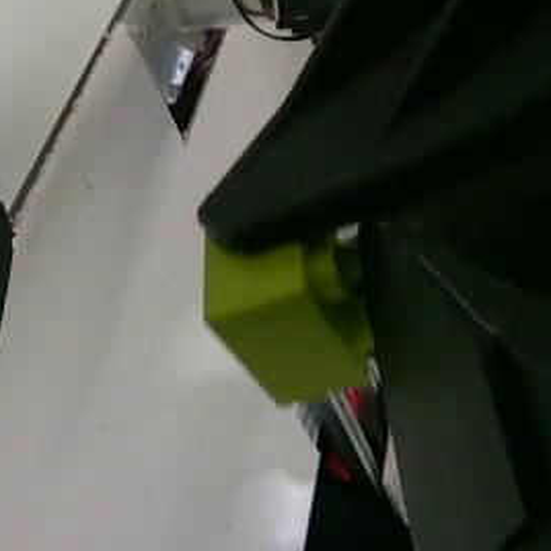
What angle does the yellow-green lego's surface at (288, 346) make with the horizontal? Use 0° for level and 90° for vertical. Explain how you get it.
Normal (right, down, forward): [0.02, 0.79, -0.62]
Up: [0.94, 0.00, -0.35]
Result: 77°

